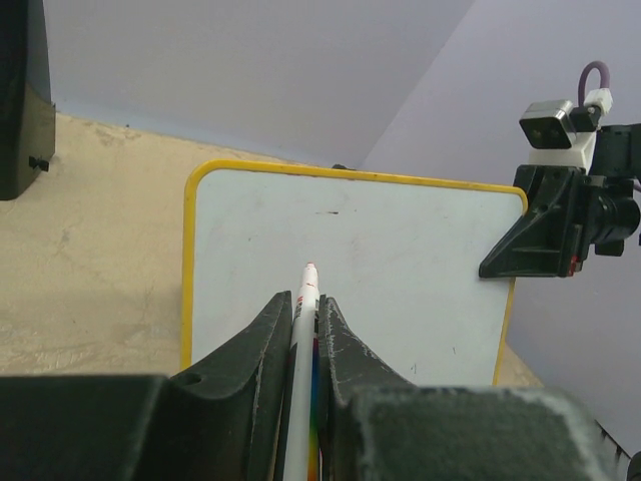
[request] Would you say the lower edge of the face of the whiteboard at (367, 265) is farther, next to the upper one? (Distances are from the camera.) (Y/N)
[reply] Y
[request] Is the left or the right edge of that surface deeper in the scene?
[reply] The right edge.
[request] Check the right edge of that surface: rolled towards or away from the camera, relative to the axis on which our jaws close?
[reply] Away.
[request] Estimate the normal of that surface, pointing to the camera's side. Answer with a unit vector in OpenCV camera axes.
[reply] (0.47, 0.15, -0.87)
